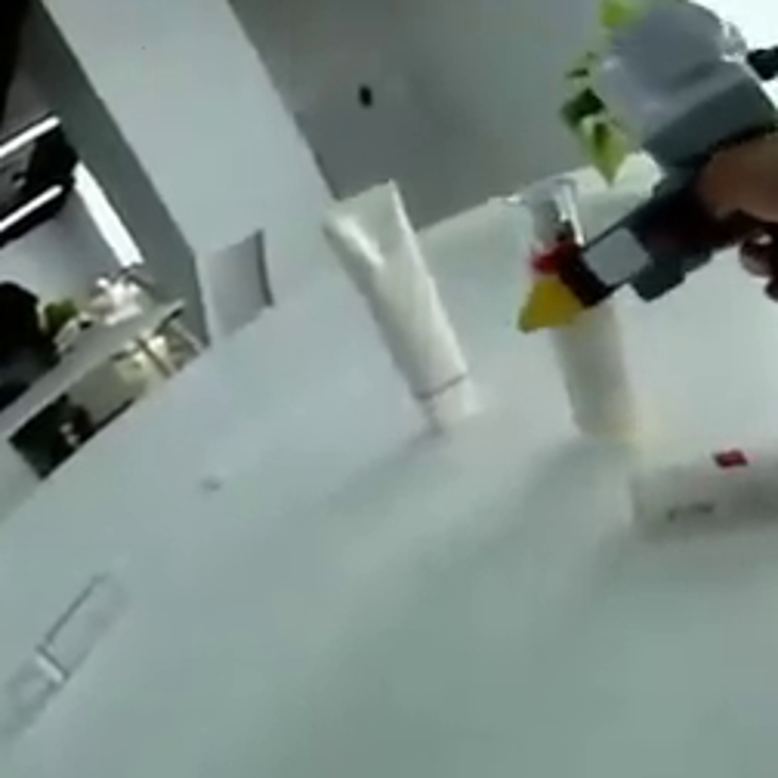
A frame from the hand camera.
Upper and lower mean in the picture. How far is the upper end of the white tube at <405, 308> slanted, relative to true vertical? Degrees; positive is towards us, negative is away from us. -1
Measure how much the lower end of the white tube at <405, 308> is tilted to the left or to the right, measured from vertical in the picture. 25 deg right.
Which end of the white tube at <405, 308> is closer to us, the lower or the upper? Upper.
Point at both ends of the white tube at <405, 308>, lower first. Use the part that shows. <457, 423> and <351, 196>
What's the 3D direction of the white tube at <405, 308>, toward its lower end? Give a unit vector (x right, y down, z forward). x=0.40, y=0.85, z=0.33
